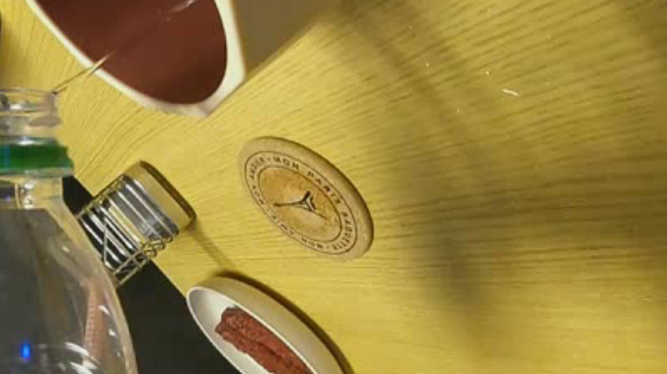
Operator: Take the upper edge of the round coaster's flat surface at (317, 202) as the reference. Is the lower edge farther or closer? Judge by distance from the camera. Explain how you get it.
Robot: Normal (right, down, forward): [-0.57, 0.62, -0.54]
Result: Farther.
